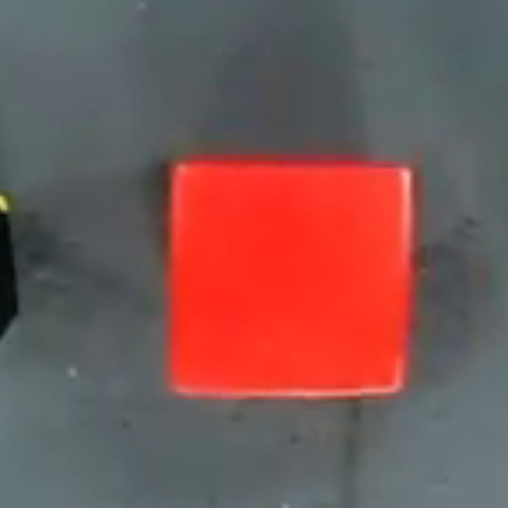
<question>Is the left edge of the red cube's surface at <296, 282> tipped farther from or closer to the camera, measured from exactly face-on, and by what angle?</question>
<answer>Closer to the camera by 5°.</answer>
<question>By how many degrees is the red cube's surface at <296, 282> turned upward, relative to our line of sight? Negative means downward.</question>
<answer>-13</answer>
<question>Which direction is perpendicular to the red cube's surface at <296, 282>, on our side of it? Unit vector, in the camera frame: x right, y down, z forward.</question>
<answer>(0.03, 0.20, -0.98)</answer>
